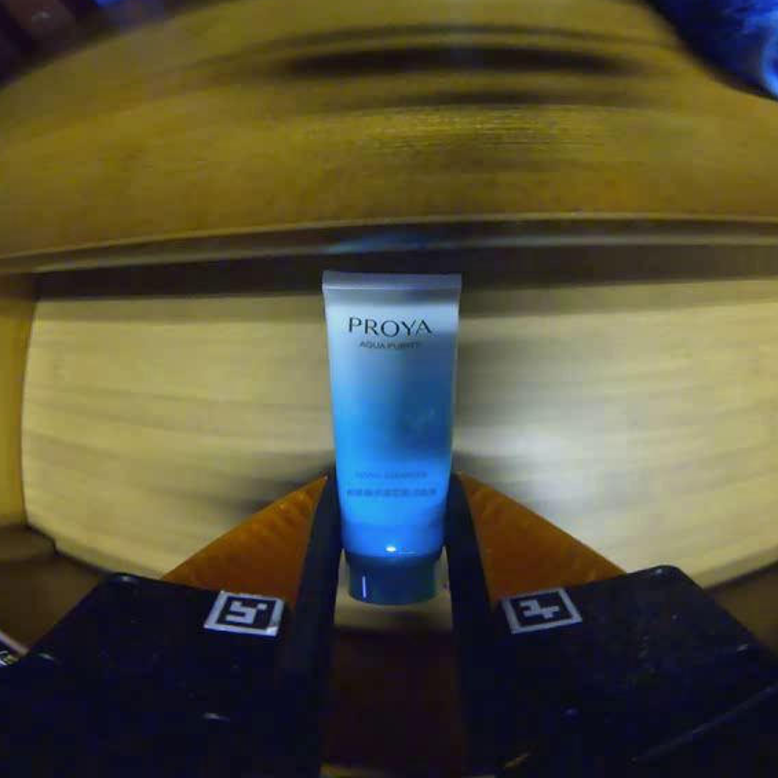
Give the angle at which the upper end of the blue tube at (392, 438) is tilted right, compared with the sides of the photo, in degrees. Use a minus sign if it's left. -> -1
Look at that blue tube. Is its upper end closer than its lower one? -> Yep
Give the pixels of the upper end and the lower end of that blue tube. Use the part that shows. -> (390, 271) and (395, 603)
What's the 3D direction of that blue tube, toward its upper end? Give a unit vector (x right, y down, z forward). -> [-0.01, -0.95, -0.31]
